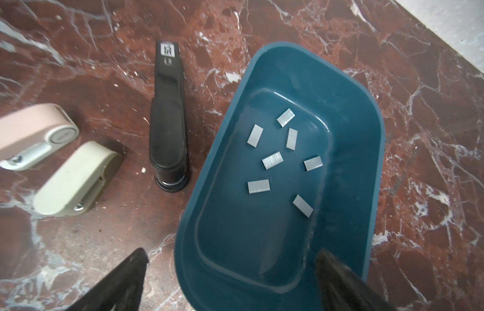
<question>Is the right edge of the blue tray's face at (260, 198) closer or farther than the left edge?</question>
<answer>Farther</answer>
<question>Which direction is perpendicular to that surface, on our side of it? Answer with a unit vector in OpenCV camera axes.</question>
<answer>(0.29, -0.21, -0.93)</answer>
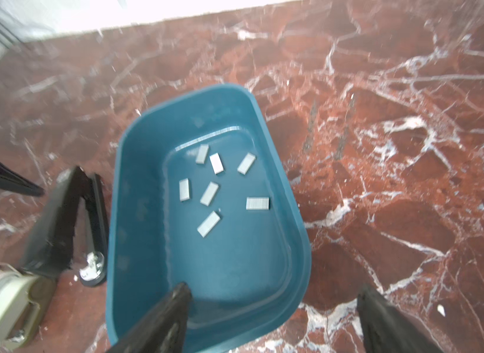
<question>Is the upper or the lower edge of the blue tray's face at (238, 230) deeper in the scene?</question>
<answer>The upper edge</answer>
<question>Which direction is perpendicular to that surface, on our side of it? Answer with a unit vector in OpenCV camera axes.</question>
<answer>(-0.29, -0.44, -0.85)</answer>
